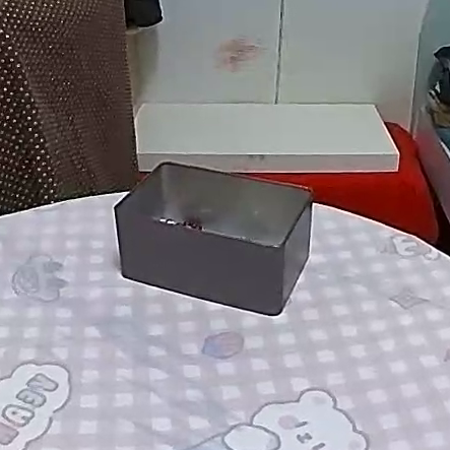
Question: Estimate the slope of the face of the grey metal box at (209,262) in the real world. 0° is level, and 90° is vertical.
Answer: 90°.

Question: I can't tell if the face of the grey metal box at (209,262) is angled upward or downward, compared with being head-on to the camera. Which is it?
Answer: Down.

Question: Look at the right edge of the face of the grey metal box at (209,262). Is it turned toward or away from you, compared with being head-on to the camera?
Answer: Toward.

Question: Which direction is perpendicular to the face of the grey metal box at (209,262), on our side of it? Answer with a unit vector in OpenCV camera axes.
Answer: x=-0.36, y=0.50, z=-0.78

